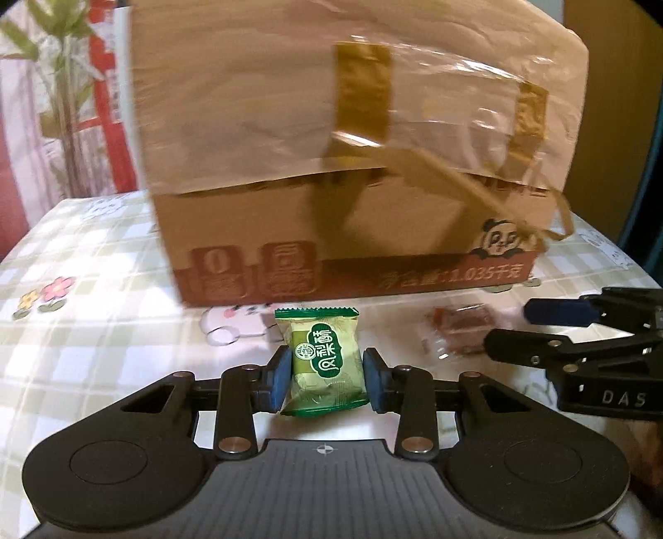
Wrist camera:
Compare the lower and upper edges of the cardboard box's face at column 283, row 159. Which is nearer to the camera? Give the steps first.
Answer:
Normal (right, down, forward): x=0.15, y=0.61, z=-0.78
Result: Upper
